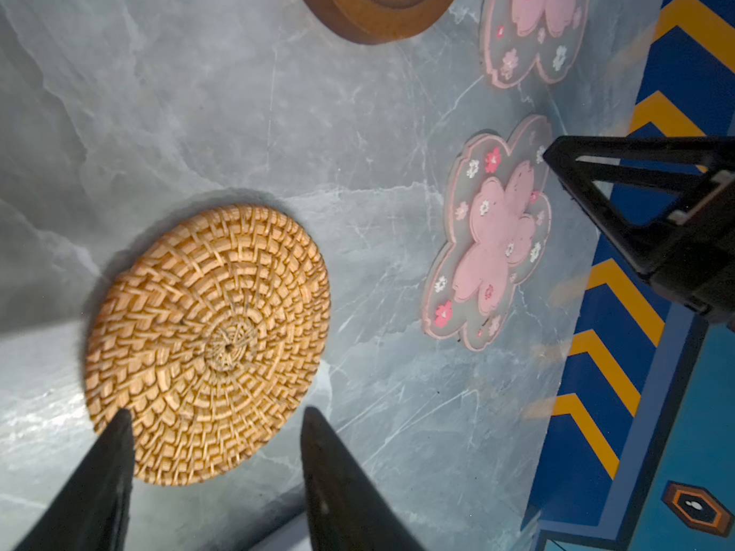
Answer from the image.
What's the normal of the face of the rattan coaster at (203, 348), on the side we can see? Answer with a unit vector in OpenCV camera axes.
x=0.76, y=0.30, z=-0.57
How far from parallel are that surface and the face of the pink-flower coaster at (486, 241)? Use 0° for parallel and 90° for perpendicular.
1°
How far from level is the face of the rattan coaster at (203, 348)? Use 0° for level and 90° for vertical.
1°
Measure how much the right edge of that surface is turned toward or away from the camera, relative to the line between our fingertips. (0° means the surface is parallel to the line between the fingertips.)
away by 29°
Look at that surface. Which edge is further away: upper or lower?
lower
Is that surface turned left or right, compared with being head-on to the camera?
right
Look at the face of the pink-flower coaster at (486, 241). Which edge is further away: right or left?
right
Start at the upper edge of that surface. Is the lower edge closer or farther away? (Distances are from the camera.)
farther away
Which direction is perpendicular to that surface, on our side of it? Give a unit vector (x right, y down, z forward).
x=0.76, y=0.32, z=-0.56
